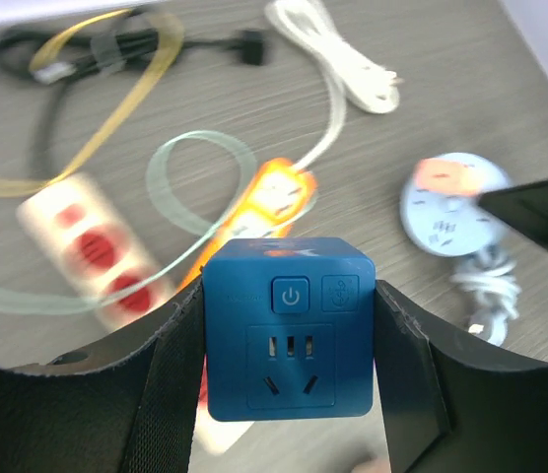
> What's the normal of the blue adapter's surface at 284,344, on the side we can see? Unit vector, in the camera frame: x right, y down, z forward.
(0.01, 0.05, -1.00)
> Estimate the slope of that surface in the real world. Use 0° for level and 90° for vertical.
22 degrees.
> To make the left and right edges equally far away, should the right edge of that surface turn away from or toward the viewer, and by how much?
Turn it toward the viewer by 2 degrees.
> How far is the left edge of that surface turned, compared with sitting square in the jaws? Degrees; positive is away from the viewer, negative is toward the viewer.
-4
